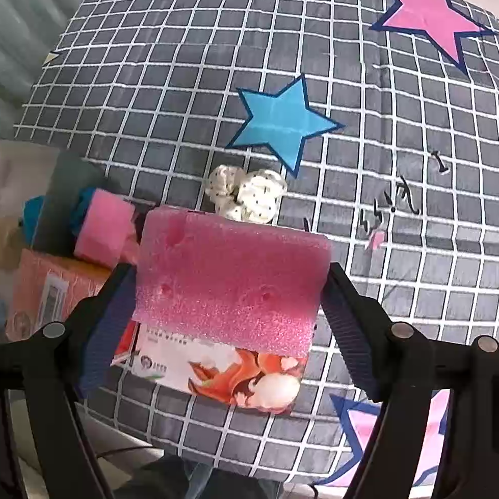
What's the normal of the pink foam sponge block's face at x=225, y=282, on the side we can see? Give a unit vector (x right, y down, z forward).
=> x=-0.08, y=0.13, z=-0.99
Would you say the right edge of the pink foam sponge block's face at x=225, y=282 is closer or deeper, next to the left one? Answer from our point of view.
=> closer
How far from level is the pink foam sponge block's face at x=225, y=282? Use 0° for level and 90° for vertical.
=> 12°
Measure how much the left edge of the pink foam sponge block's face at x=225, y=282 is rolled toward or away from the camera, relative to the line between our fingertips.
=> away from the camera by 9°
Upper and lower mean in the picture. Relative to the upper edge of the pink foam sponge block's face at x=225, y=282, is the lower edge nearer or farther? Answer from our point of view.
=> farther
